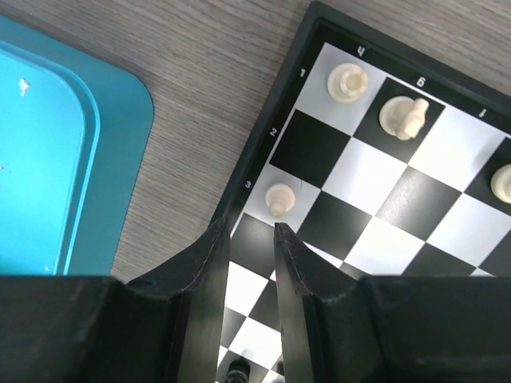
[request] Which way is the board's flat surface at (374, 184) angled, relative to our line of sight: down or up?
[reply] Down
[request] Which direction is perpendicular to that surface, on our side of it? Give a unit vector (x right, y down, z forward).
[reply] x=-0.15, y=0.31, z=-0.94
